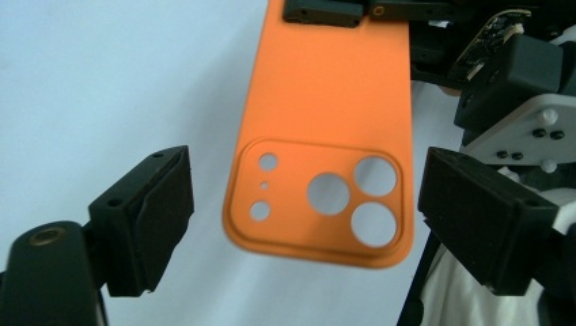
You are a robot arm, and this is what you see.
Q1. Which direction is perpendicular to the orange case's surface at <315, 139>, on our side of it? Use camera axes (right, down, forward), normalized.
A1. [-0.03, -0.37, -0.93]

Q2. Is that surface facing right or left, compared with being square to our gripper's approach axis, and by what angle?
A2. left by 2°

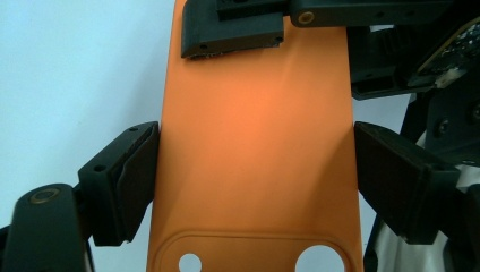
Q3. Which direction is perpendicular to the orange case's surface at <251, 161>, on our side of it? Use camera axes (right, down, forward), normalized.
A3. [-0.01, -0.15, -0.99]

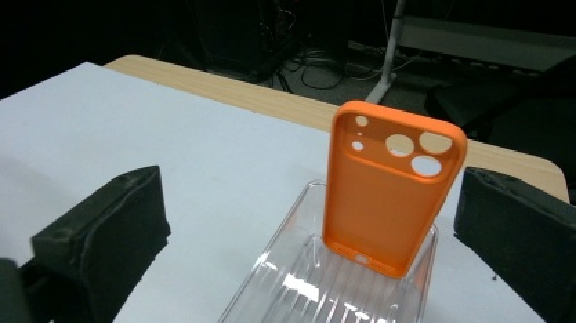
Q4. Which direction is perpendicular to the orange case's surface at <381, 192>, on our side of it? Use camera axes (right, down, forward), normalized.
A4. [-0.47, 0.59, -0.65]

